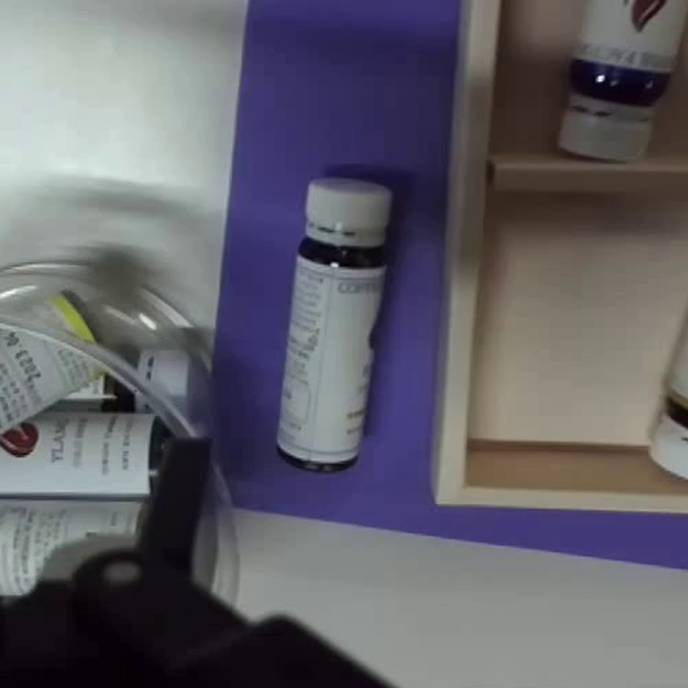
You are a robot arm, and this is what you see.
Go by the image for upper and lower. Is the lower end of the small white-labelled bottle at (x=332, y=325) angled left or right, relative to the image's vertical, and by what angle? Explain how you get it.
Ends: lower (x=312, y=470); upper (x=353, y=179)
Result: 8° left
